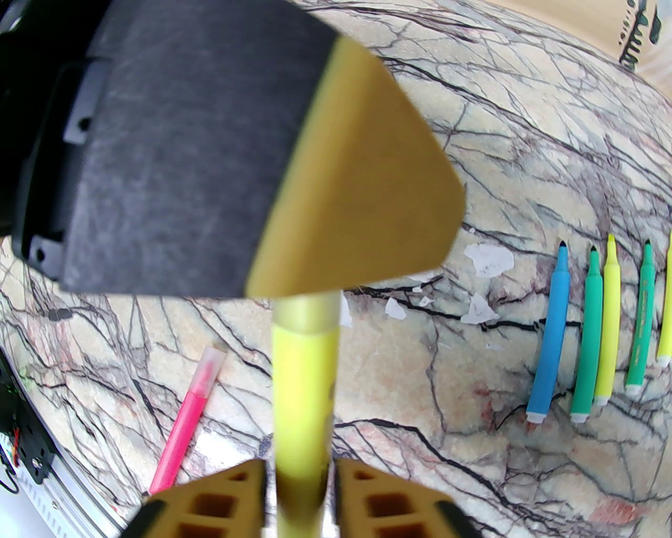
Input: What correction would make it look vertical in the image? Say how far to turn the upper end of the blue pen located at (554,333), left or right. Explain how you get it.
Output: Ends: upper (562,241); lower (533,423)
Result: Turn it left by 9 degrees
